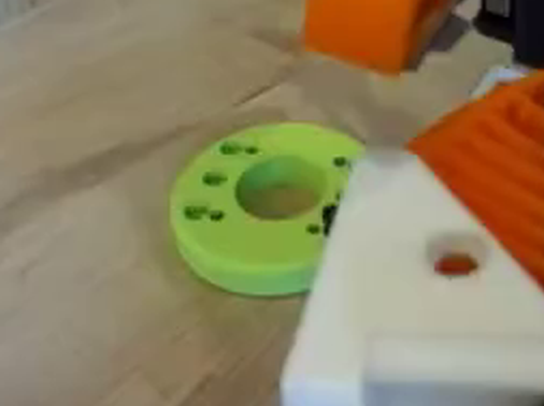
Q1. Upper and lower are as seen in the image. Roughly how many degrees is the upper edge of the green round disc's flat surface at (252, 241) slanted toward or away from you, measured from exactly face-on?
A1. away by 41 deg

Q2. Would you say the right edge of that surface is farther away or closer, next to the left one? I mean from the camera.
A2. closer

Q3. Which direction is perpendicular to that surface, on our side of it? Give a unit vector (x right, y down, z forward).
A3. [-0.12, -0.69, -0.72]

